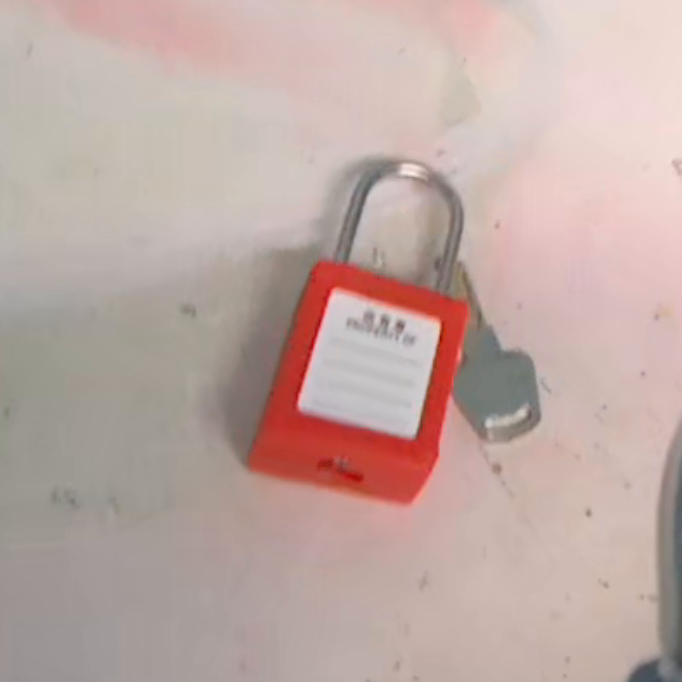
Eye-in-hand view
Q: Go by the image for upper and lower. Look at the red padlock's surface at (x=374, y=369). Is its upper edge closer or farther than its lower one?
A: farther
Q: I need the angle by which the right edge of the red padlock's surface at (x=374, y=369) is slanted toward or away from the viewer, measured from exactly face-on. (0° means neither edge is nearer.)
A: away from the viewer by 14 degrees
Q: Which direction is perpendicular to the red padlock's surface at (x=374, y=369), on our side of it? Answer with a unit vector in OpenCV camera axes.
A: (0.20, -0.46, -0.86)
